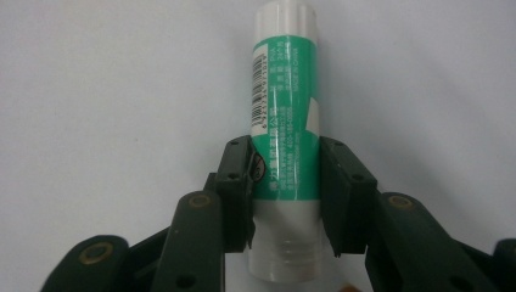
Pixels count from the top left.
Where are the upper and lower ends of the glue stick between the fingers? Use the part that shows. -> (283, 0) and (286, 282)
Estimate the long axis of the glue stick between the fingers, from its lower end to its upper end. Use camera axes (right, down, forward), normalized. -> x=0.00, y=-1.00, z=0.05
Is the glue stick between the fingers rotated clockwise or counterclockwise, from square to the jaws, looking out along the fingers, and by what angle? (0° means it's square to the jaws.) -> 1 degree counterclockwise
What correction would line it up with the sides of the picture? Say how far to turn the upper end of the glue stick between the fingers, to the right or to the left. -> turn it 1 degree to the right
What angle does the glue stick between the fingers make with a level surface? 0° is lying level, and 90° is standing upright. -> 4 degrees
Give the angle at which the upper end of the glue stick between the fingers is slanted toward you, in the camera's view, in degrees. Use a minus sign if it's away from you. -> -4
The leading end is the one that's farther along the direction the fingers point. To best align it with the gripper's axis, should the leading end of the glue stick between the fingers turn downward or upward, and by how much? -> turn it 70 degrees downward
